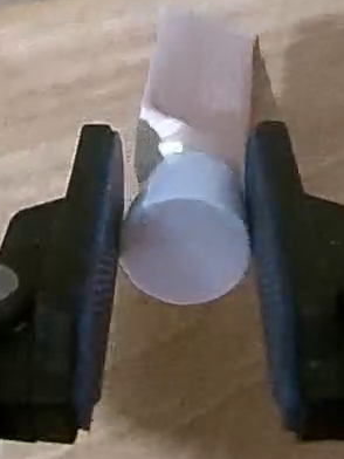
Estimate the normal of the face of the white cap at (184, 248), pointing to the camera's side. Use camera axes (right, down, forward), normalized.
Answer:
x=-0.01, y=0.58, z=-0.81
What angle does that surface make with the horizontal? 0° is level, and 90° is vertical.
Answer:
63 degrees
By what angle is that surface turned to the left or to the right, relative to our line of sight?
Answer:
0 degrees
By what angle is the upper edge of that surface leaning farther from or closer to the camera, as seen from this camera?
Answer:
37 degrees closer to the camera
